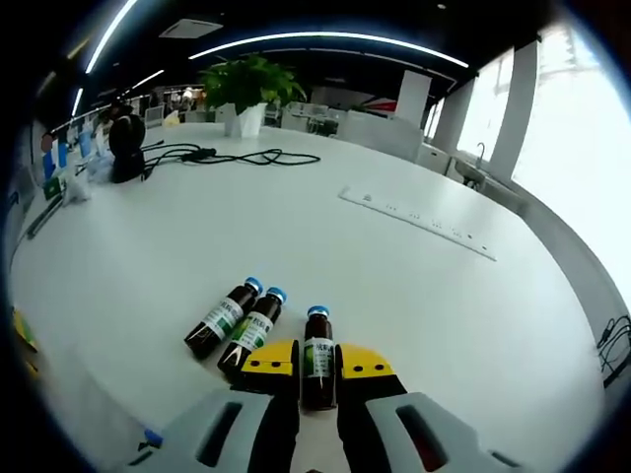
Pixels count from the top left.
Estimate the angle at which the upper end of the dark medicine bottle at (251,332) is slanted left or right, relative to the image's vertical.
35 degrees right
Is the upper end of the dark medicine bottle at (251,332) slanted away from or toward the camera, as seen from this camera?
away
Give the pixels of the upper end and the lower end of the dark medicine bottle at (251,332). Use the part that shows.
(281,290) and (222,374)
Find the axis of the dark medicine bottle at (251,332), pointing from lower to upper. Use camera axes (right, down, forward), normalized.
[0.38, -0.50, 0.78]
